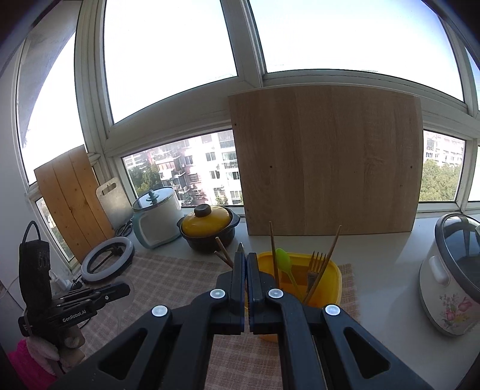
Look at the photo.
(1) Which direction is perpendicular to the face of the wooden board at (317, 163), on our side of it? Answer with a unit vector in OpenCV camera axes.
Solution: [-0.29, 0.34, -0.90]
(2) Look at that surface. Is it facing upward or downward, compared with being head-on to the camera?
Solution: Downward
